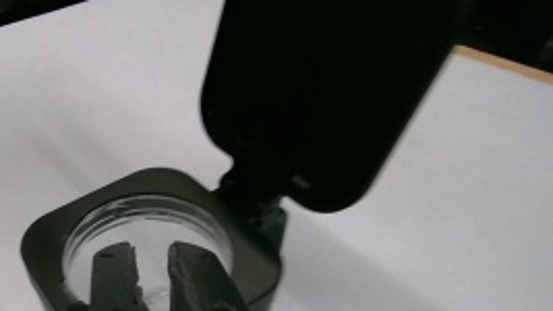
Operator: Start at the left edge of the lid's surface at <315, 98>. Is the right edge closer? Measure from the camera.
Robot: yes
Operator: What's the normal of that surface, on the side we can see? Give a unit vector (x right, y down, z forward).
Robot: [-0.60, 0.18, -0.78]
